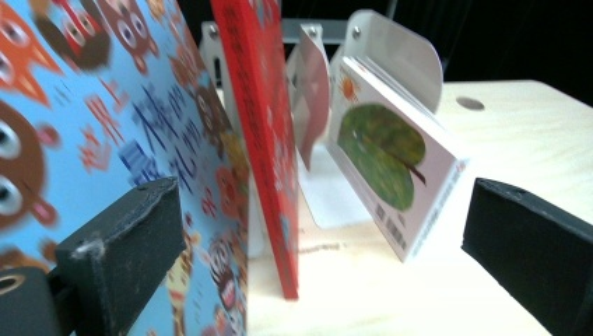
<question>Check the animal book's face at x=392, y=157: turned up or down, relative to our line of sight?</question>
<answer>Down</answer>
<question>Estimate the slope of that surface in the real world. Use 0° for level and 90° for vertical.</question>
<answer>89 degrees</answer>
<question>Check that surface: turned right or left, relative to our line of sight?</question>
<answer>Left</answer>
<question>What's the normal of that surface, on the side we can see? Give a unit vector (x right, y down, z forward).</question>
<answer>(-0.94, 0.18, -0.29)</answer>
